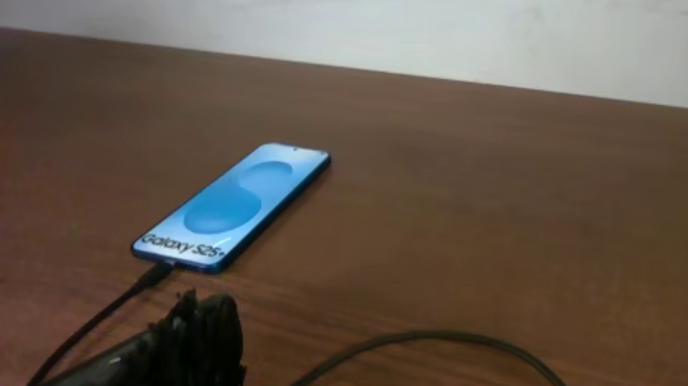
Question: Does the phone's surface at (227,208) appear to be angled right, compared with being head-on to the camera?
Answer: no

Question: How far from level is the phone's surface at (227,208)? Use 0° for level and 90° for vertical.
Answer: 1°

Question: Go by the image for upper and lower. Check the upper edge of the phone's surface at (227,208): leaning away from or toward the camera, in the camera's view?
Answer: away

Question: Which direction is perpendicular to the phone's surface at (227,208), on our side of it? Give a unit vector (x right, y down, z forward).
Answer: x=-0.12, y=-0.82, z=-0.56

